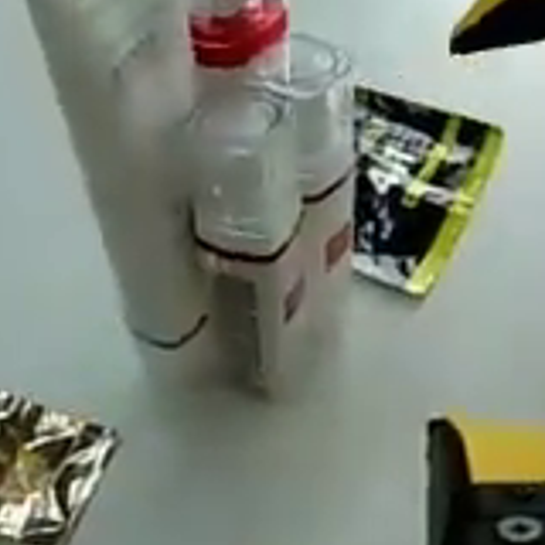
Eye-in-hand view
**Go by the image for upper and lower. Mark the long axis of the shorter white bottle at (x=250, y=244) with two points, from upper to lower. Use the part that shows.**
(x=234, y=92) and (x=263, y=395)

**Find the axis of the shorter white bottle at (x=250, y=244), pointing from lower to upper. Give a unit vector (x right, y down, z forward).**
(-0.05, -0.72, -0.69)

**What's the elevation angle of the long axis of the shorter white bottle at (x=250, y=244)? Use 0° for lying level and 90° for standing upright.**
85 deg

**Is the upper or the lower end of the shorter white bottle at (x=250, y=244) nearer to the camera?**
The upper end

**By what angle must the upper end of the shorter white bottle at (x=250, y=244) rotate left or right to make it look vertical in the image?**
Turn it right by 5 deg

